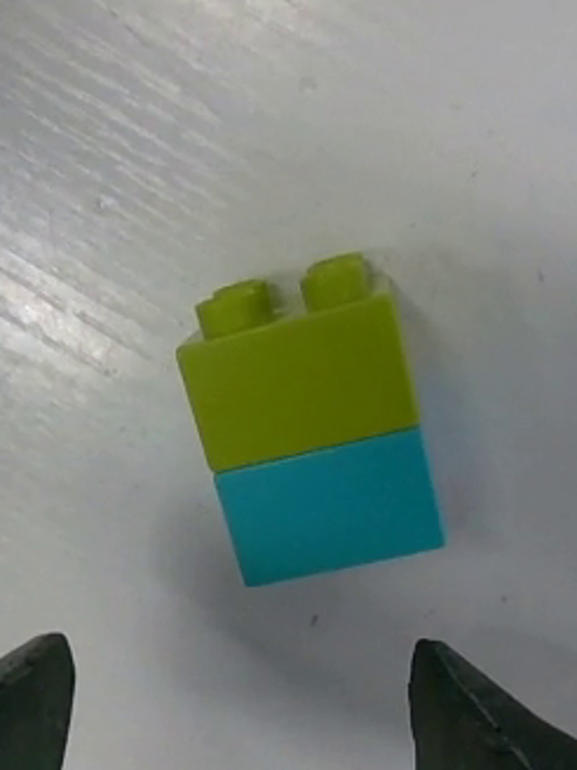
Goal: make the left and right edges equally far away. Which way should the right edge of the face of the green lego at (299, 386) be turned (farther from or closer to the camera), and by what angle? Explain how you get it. Normal (right, down, forward): (-0.11, 0.15, -0.98)
Result: turn it 6 degrees farther from the camera
